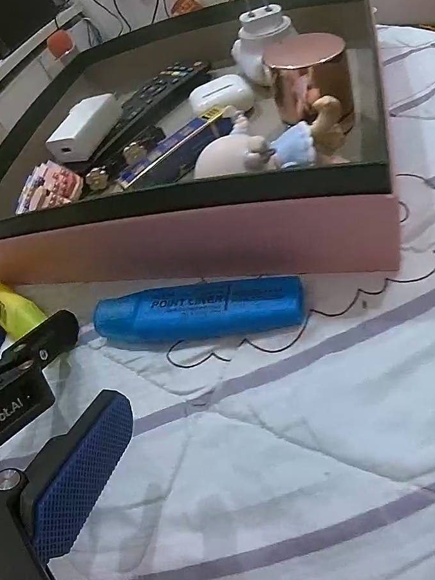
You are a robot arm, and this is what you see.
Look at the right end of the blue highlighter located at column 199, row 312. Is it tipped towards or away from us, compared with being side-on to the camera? towards
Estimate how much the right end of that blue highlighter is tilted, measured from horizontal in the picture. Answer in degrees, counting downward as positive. -8
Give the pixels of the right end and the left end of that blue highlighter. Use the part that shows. column 304, row 297 and column 94, row 326
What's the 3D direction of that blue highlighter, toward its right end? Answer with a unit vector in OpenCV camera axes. [0.93, -0.14, -0.34]
